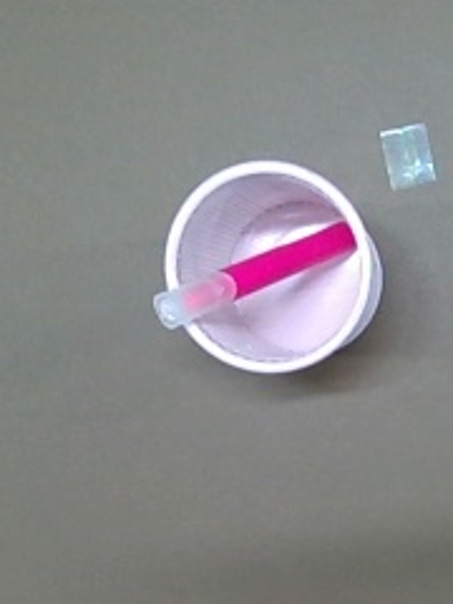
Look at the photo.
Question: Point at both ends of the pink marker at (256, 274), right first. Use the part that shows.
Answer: (352, 233) and (158, 315)

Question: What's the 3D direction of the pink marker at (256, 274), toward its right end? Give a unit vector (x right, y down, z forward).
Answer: (0.68, -0.31, 0.66)

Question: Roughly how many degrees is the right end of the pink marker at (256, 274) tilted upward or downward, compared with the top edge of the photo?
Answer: Up by 23 deg

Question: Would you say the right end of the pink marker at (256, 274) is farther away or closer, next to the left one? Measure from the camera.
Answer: Farther away

